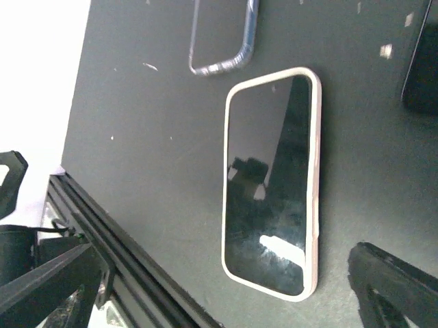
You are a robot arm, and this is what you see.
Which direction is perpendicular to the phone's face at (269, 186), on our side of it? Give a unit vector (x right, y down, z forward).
x=-0.69, y=-0.06, z=-0.73
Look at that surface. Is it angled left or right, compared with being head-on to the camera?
Left.
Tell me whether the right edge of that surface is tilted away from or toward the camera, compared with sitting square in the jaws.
Toward the camera.
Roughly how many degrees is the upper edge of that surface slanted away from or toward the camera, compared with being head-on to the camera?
0 deg.
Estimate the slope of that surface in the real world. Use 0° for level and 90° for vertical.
3 deg.
